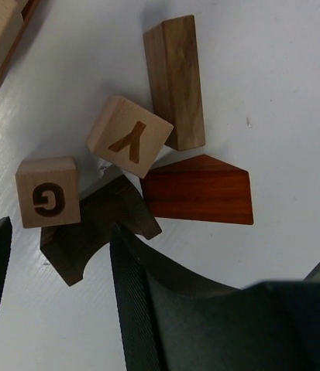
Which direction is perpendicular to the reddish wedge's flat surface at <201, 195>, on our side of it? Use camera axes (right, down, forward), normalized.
x=-0.41, y=0.40, z=-0.82
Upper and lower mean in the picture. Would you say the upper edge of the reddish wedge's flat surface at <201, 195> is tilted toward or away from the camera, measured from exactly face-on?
Toward
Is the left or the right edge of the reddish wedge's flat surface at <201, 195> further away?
Left
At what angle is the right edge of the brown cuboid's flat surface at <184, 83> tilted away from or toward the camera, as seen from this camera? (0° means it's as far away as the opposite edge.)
20° away
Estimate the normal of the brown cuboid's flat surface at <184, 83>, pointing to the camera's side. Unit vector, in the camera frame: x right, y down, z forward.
x=0.28, y=0.30, z=-0.91
